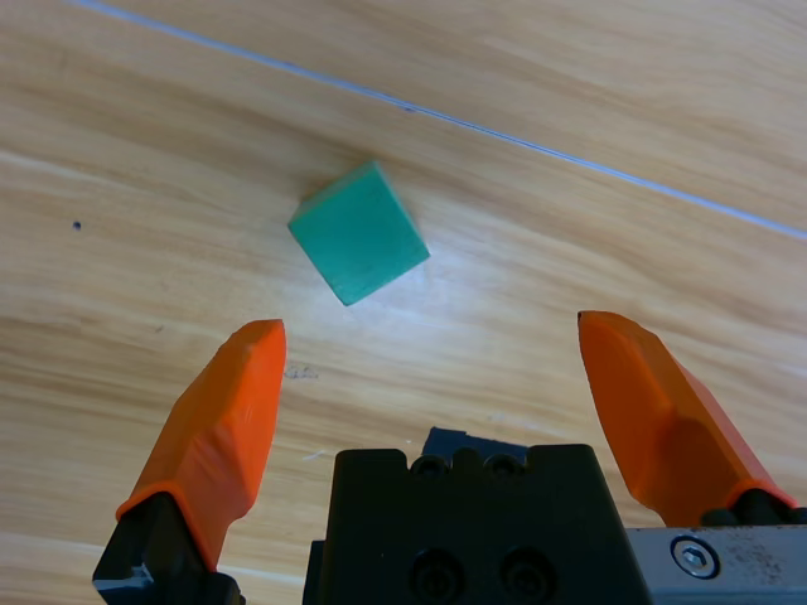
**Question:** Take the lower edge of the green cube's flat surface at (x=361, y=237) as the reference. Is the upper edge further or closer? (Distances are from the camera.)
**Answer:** closer

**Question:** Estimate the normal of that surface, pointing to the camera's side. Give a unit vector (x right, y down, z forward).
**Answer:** (0.08, 0.35, -0.93)

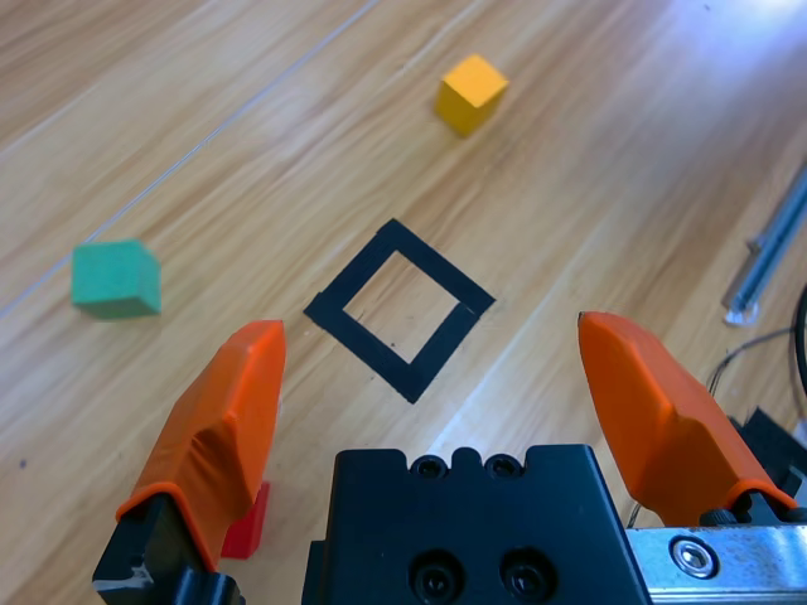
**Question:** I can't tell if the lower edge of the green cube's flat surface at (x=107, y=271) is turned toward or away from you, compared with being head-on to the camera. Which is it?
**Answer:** toward me

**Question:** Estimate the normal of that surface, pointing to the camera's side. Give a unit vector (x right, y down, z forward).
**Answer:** (0.10, -0.32, -0.94)

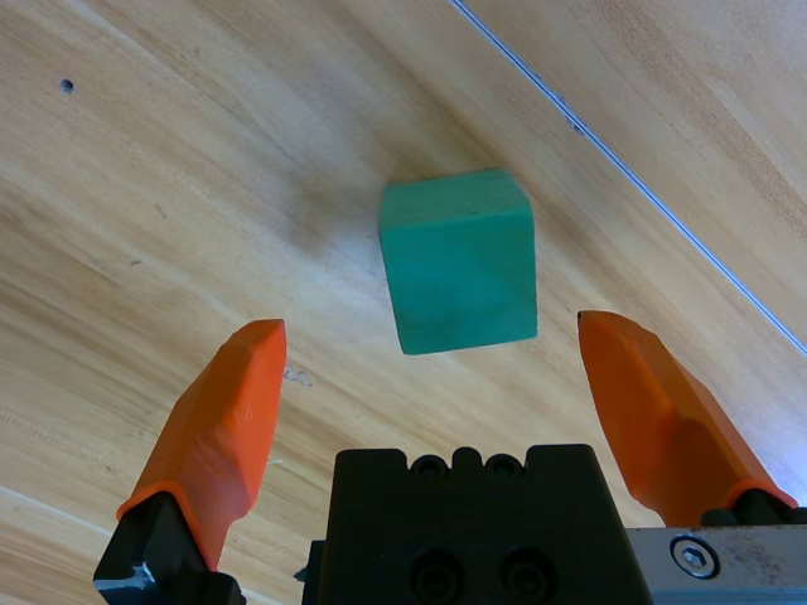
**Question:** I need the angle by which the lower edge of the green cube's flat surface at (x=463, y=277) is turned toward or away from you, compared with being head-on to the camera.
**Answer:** away from me by 25 degrees

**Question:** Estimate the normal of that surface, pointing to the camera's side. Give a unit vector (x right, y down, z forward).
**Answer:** (0.02, 0.47, -0.88)

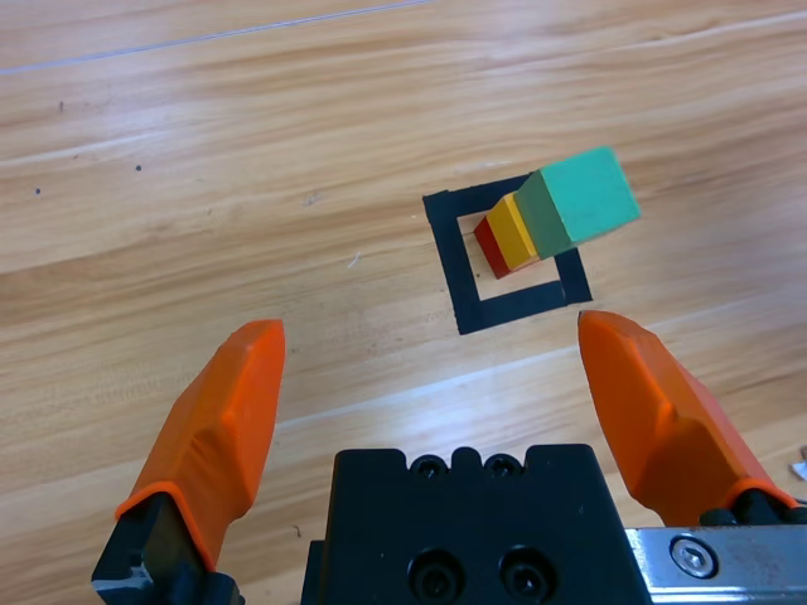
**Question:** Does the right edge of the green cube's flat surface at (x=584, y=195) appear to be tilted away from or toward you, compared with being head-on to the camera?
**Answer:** away from me

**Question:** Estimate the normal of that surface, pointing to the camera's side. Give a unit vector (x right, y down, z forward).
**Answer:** (0.08, -0.10, -0.99)

